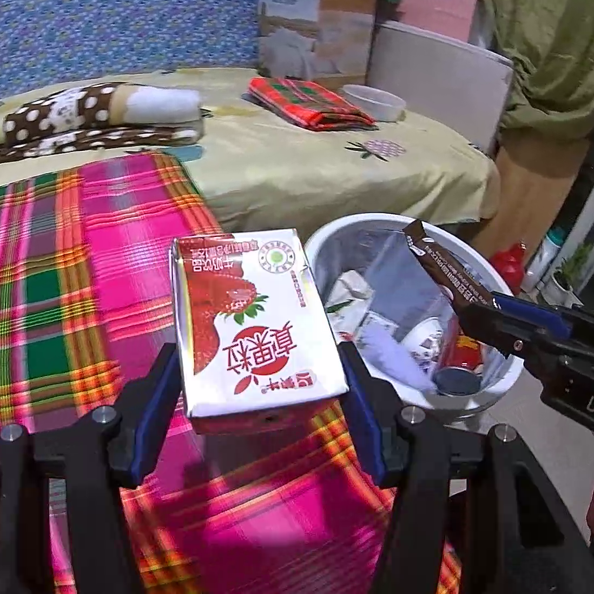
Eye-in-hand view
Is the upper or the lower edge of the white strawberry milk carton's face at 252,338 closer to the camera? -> lower
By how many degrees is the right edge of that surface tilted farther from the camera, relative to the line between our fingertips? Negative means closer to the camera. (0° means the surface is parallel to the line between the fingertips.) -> 4
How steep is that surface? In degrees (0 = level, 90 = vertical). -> 7°
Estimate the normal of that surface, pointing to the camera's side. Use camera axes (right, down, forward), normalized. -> [0.18, -0.58, -0.80]
